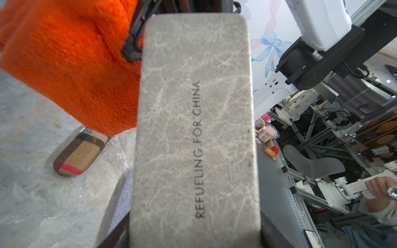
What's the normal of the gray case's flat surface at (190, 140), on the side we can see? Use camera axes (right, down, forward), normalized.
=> x=-0.01, y=-0.20, z=-0.98
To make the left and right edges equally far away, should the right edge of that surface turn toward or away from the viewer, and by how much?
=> turn it 4° away from the viewer
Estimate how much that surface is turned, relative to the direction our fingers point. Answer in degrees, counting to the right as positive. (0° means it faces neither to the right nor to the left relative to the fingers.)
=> -2
